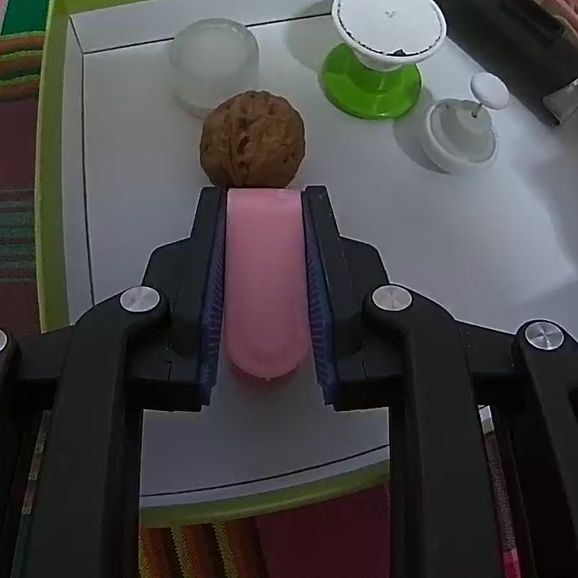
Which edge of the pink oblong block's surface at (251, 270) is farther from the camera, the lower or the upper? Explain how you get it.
Normal (right, down, forward): (0.12, -0.37, -0.92)
Result: The upper edge
